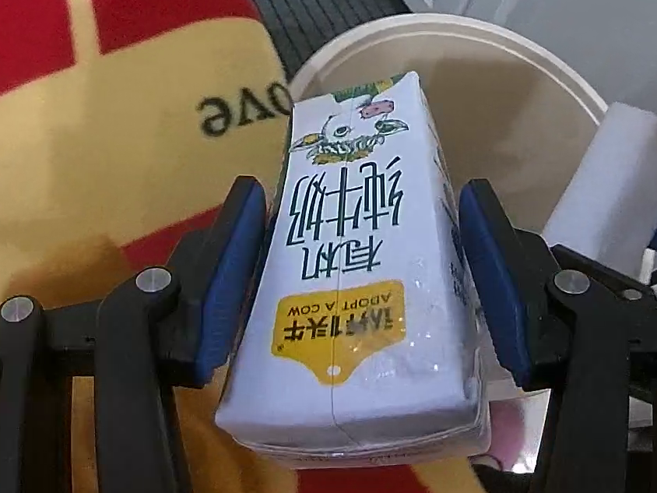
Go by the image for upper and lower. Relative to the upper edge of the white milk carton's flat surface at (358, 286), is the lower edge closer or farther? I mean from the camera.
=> closer
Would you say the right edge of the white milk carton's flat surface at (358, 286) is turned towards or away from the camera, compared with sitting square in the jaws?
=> towards
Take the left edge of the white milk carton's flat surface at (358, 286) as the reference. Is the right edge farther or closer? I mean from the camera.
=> closer
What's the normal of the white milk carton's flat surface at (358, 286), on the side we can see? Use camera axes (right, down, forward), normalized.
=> x=-0.28, y=-0.63, z=-0.72
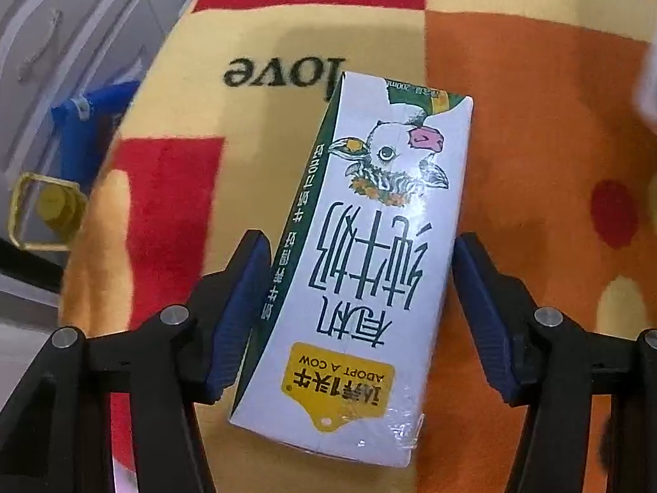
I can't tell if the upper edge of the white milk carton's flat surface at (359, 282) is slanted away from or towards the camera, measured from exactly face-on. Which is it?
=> away
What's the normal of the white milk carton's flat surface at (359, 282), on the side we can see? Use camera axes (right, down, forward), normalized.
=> x=-0.03, y=-0.26, z=-0.96
